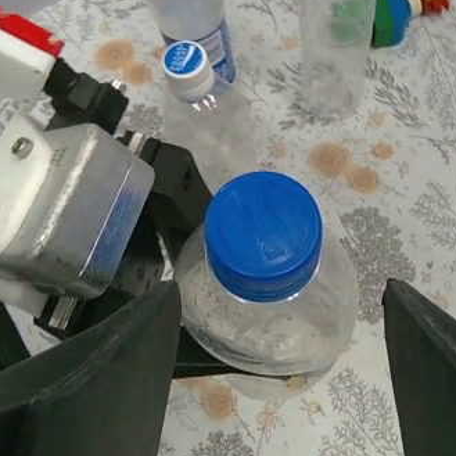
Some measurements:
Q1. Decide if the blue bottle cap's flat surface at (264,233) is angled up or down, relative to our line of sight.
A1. Up.

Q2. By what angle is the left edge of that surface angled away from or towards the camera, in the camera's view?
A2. 0 degrees.

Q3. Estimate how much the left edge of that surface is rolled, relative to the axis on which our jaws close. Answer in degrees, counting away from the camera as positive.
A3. -3

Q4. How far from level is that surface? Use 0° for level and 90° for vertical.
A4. 7 degrees.

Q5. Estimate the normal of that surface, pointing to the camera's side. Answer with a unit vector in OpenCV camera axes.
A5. [-0.06, -0.31, -0.95]

